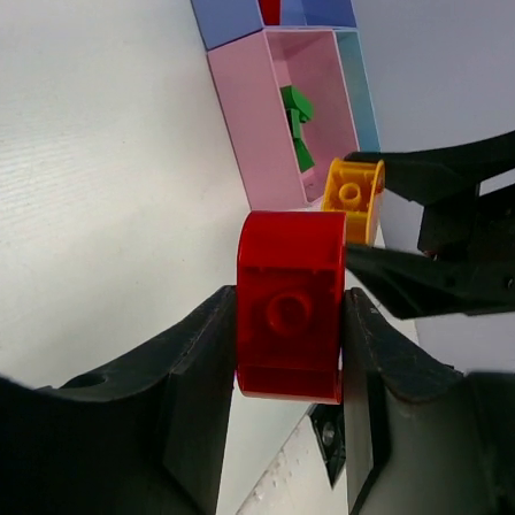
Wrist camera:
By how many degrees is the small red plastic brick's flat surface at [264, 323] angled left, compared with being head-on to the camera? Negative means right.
11
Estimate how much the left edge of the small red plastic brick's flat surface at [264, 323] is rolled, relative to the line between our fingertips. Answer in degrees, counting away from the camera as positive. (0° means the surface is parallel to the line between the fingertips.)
6
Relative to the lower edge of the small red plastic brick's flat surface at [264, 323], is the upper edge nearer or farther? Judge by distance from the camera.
nearer
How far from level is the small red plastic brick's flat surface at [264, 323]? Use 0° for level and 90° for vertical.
64°
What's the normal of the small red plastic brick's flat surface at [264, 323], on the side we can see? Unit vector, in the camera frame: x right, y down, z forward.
[-0.21, 0.11, -0.97]
